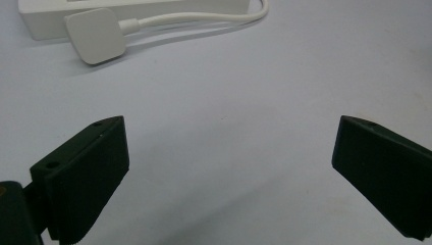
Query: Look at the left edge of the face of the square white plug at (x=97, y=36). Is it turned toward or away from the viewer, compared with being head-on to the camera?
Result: Toward the viewer
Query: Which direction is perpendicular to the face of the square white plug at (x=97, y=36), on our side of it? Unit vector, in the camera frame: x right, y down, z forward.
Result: (0.62, 0.37, -0.69)
